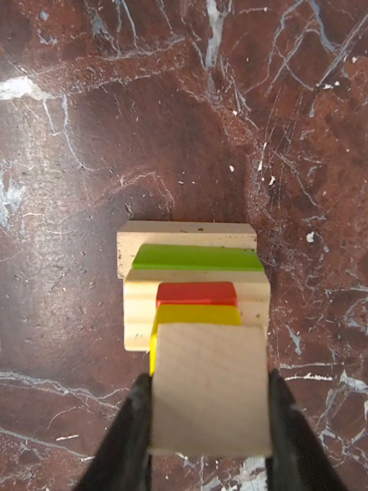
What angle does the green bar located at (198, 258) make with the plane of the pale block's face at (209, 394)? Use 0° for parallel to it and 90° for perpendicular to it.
2 degrees

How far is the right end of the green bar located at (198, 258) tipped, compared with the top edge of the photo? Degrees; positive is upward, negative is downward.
-2

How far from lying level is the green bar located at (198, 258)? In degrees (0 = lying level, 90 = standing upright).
1 degree

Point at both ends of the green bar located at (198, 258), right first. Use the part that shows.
(263, 261) and (132, 255)

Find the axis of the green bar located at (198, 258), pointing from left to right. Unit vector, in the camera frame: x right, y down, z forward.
[1.00, 0.05, -0.03]

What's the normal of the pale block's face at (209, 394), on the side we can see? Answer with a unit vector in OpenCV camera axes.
[-0.05, -0.38, -0.92]

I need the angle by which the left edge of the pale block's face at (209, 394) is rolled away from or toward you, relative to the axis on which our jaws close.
0 degrees

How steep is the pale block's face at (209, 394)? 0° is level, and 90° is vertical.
40 degrees

